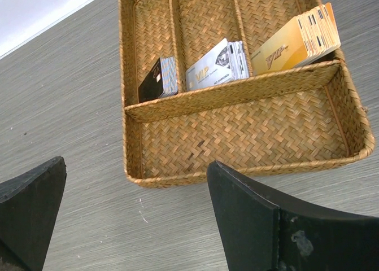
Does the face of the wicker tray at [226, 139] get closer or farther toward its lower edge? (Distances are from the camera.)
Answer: Closer
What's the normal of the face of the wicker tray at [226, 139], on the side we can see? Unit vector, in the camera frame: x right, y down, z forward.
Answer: (-0.23, -0.28, -0.93)
